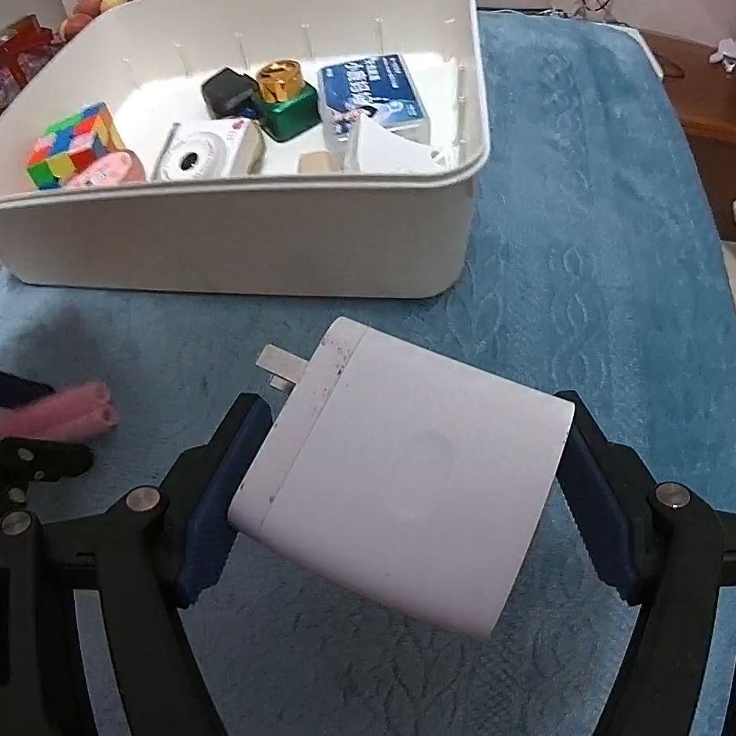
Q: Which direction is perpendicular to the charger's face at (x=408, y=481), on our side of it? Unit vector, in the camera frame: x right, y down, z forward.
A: x=-0.09, y=-0.36, z=-0.93
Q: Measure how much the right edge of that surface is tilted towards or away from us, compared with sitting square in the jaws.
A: 1° towards us.
